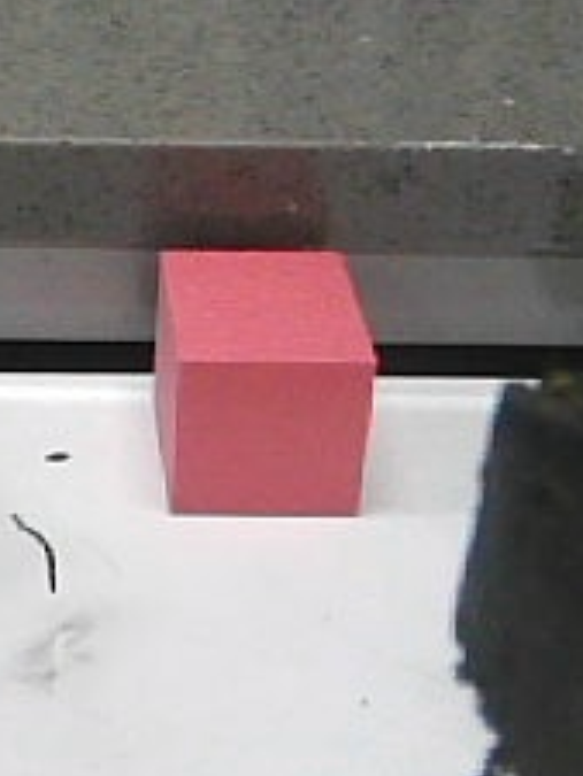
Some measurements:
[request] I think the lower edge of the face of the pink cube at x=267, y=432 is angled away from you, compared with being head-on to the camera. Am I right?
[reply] Yes.
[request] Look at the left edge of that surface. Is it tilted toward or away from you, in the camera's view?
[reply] Toward.
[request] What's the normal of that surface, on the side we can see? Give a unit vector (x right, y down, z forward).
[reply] [0.13, 0.62, -0.77]
